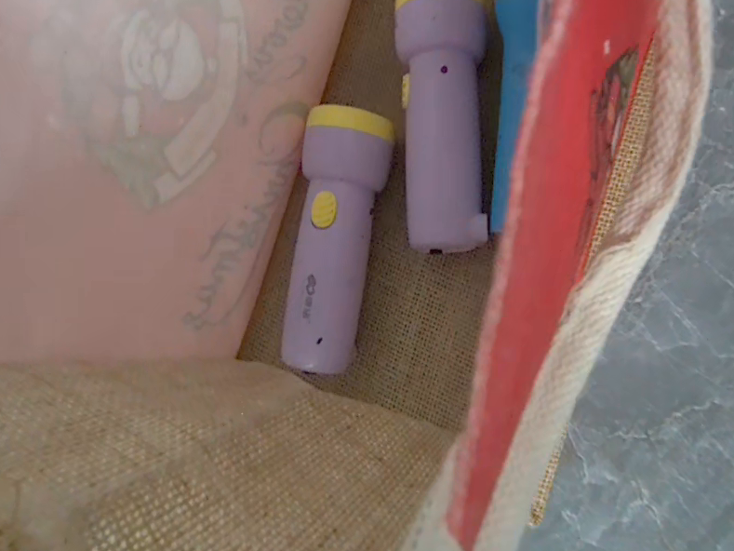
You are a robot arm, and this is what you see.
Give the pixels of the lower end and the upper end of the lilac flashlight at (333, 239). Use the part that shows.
(308, 372) and (357, 108)

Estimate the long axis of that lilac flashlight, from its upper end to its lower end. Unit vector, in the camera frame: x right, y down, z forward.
[-0.19, 0.98, -0.09]

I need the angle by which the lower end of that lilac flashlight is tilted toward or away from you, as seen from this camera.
toward me by 8°

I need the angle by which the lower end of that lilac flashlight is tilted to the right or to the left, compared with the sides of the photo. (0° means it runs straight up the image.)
to the left by 11°

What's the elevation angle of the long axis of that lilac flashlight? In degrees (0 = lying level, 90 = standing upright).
3°

